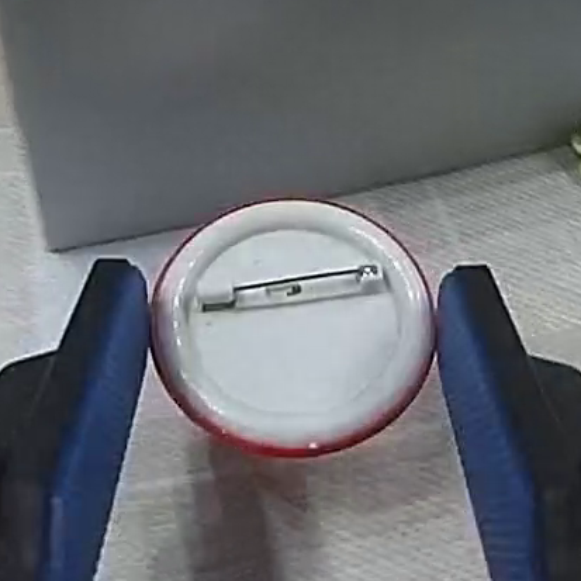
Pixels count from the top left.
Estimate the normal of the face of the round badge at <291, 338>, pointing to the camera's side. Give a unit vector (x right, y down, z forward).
[-0.01, -0.45, -0.89]
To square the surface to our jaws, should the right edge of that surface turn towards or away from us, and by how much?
Turn it 1 degree away from us
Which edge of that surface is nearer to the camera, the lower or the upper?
The lower edge
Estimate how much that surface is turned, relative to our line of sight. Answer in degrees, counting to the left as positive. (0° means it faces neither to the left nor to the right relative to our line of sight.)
0
